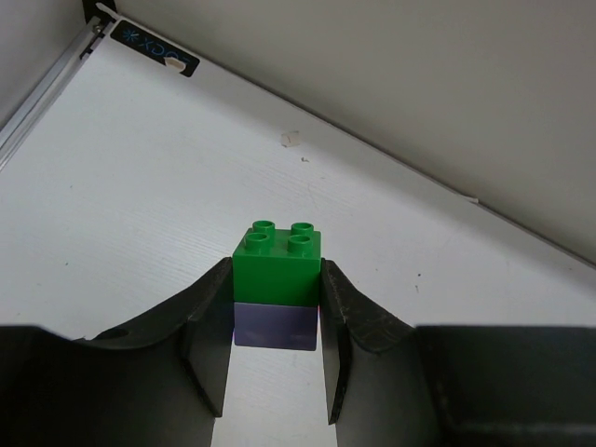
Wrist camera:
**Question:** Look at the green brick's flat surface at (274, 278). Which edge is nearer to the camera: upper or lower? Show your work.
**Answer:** Normal (right, down, forward): [-0.05, 0.29, -0.96]
Result: the upper edge

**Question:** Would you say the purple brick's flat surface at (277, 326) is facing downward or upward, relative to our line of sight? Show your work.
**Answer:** Normal (right, down, forward): [-0.03, 0.27, -0.96]
Result: downward

